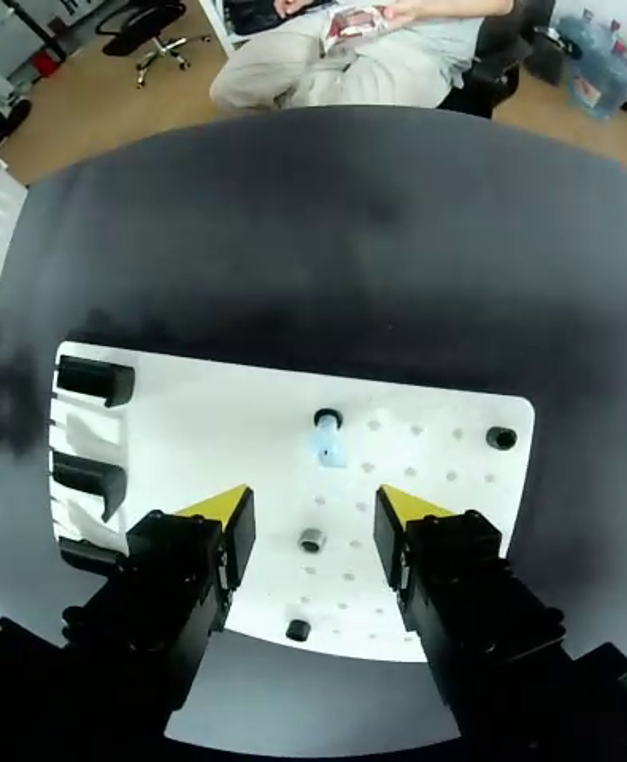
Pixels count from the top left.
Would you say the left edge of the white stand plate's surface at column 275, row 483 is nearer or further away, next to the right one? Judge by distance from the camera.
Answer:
Further away
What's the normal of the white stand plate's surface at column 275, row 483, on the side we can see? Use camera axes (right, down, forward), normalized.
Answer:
x=-0.18, y=-0.06, z=-0.98
